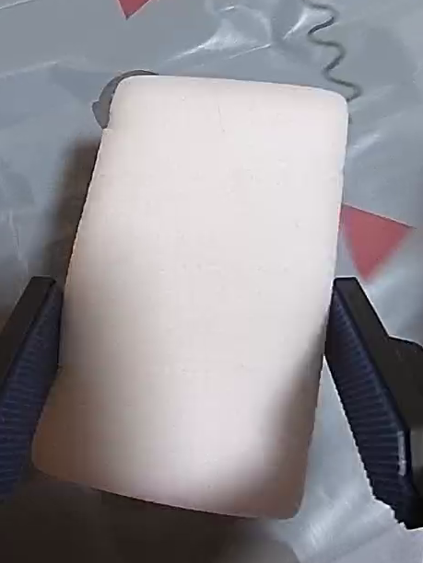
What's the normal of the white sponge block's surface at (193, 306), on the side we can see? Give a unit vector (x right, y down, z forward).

[-0.03, -0.21, -0.98]

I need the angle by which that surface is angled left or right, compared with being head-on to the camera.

Left by 3°.

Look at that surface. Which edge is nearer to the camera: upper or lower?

The lower edge.

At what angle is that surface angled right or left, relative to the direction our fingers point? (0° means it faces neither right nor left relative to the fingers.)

Left by 6°.

